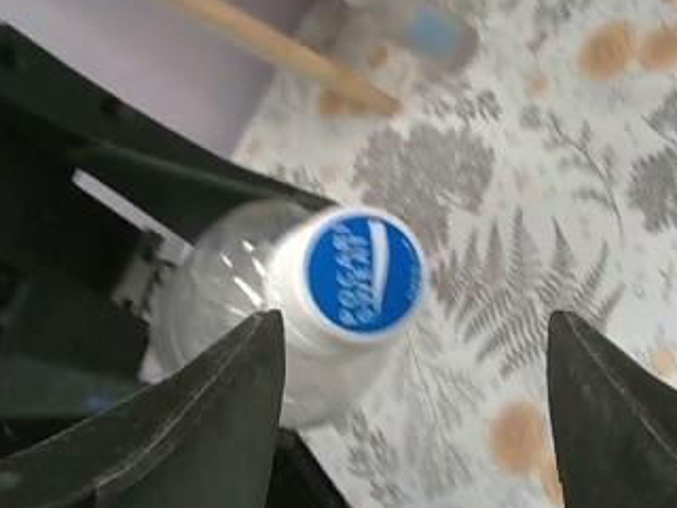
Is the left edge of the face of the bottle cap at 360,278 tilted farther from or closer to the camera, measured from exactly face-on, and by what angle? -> Closer to the camera by 34°
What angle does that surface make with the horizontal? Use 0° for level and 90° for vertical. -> 84°
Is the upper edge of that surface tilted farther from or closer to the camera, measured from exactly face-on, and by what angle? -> Farther from the camera by 3°
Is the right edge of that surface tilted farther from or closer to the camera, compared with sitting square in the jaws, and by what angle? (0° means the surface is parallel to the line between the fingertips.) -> Farther from the camera by 39°
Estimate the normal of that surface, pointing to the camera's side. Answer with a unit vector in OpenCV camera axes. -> x=0.54, y=-0.06, z=-0.84
